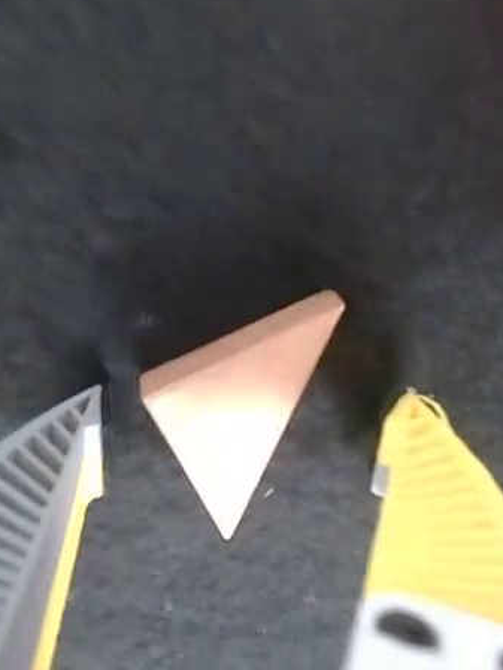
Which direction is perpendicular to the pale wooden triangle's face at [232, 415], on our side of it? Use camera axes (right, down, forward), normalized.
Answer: (0.24, 0.48, -0.84)
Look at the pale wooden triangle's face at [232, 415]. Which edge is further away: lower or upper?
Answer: the lower edge
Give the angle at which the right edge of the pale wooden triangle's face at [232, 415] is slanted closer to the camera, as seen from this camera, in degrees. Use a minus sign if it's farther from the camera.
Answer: -15
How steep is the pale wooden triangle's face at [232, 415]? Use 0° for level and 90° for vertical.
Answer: 3°
